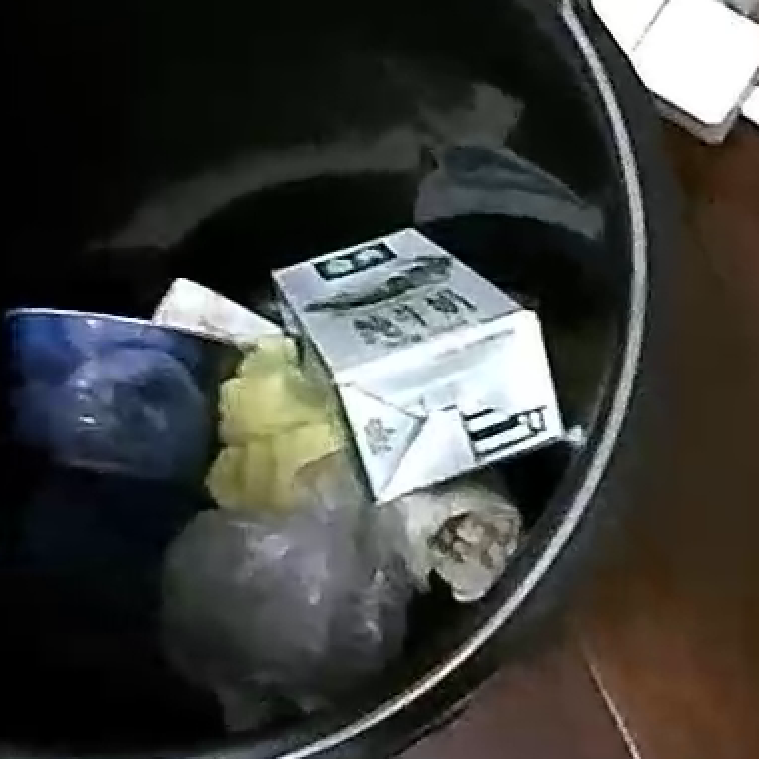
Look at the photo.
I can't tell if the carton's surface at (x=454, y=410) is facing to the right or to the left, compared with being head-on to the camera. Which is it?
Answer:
To the right.
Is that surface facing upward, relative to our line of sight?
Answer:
No.
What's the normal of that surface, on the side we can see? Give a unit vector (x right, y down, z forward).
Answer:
[0.17, 0.26, -0.95]
